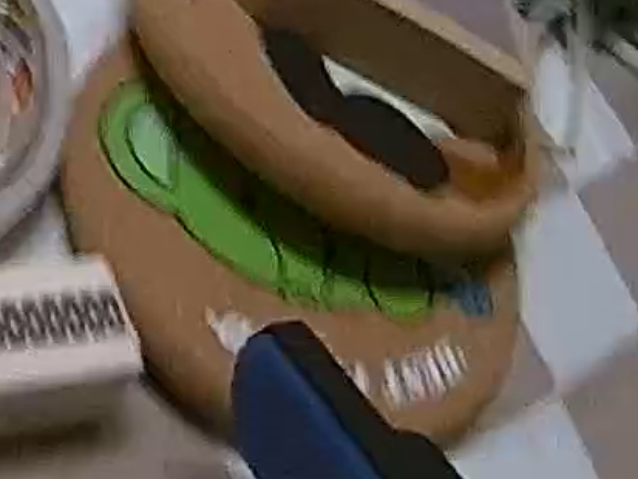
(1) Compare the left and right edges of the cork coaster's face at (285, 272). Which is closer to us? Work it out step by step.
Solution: Normal (right, down, forward): x=0.49, y=-0.53, z=-0.69
Result: Left
